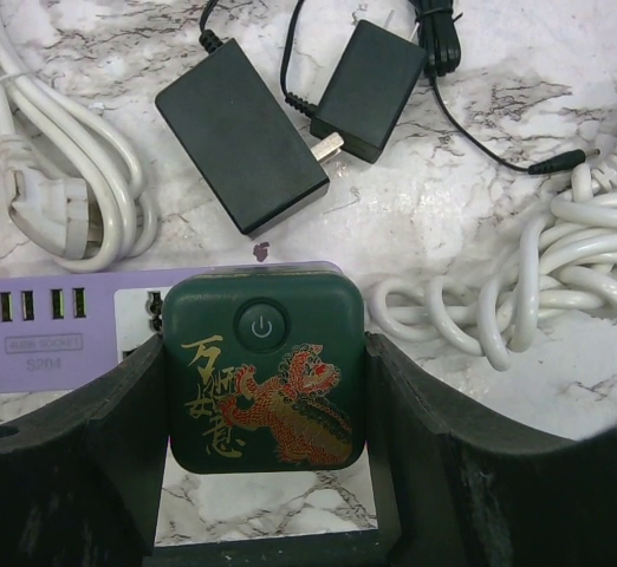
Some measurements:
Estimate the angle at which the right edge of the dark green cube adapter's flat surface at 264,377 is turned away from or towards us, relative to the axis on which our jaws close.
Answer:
Away from us by 2°.
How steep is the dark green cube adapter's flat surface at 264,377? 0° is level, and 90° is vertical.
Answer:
3°.
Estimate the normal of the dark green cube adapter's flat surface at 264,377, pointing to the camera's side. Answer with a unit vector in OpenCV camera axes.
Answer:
[0.05, 0.04, -1.00]
